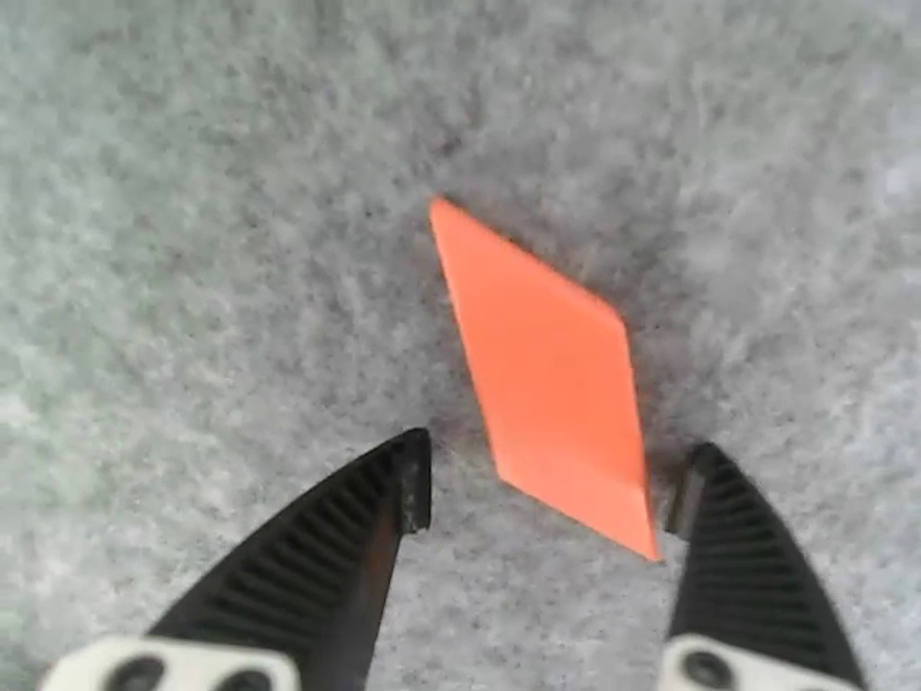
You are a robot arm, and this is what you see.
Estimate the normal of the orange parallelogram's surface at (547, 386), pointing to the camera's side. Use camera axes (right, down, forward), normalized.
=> x=-0.17, y=0.39, z=-0.90
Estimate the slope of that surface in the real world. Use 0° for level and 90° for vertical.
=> 5°
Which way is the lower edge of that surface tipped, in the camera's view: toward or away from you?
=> away
